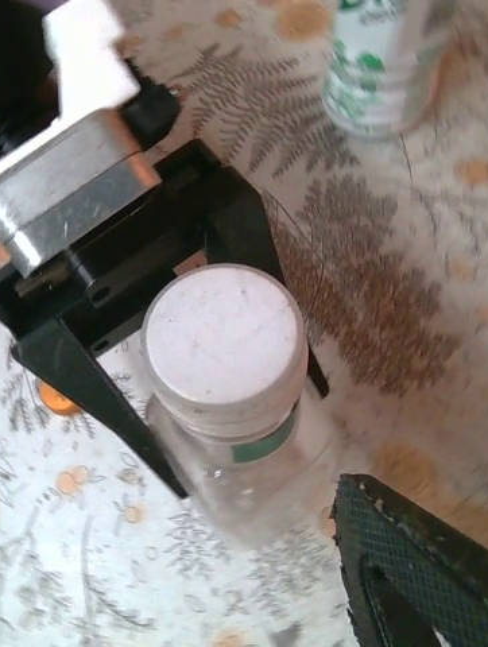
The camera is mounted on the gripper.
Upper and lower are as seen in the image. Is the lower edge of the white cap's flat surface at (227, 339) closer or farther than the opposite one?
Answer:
closer
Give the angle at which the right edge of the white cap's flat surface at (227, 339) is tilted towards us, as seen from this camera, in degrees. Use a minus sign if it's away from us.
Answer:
2
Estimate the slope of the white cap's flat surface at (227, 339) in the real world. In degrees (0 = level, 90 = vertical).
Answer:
3 degrees
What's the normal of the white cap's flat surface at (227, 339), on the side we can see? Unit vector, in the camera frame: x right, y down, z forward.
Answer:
(-0.01, -0.38, -0.92)
